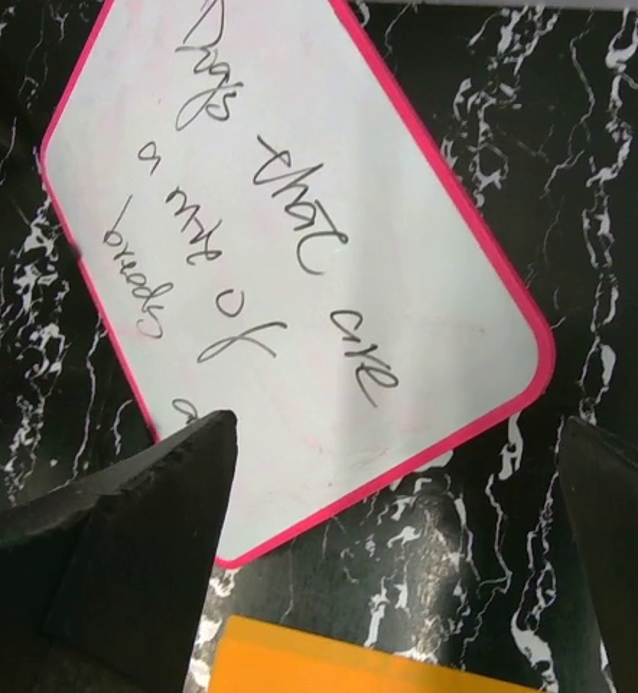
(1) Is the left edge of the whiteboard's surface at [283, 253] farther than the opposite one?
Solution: yes
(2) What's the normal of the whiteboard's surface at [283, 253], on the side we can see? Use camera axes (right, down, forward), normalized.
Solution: [-0.68, 0.12, -0.73]
